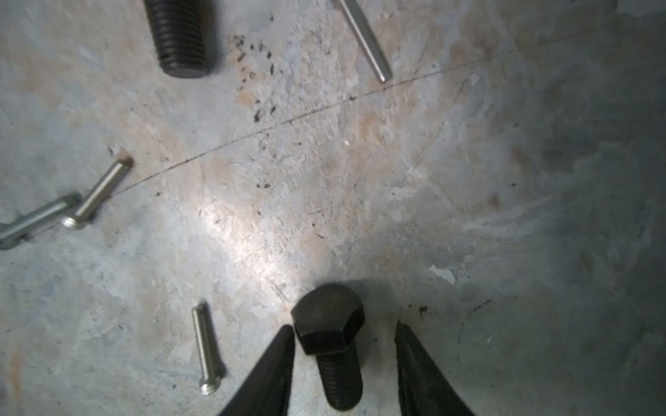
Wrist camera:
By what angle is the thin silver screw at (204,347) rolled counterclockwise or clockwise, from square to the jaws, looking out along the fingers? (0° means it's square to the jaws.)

8 degrees counterclockwise

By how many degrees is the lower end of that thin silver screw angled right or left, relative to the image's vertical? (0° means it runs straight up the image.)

10 degrees right

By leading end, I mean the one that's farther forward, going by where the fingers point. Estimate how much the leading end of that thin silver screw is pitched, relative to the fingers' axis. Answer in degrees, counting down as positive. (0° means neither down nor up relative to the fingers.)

-69

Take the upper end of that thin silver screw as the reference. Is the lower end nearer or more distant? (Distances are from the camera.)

More distant

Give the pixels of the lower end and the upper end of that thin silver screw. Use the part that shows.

(212,393) and (197,305)

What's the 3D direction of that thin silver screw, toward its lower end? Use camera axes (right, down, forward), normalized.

(0.12, 0.99, 0.10)

